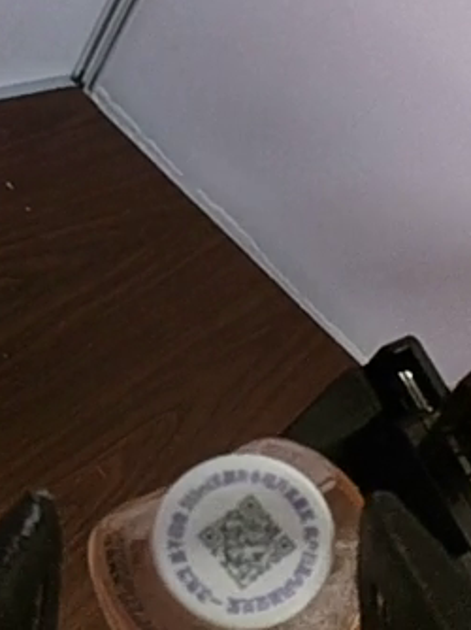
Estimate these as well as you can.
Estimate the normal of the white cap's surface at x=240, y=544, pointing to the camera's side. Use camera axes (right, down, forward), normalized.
[0.08, -0.40, -0.91]
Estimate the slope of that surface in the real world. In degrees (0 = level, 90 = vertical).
31°
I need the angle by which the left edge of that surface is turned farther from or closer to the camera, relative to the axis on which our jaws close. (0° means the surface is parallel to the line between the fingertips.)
closer by 3°
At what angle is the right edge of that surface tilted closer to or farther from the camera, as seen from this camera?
farther by 5°
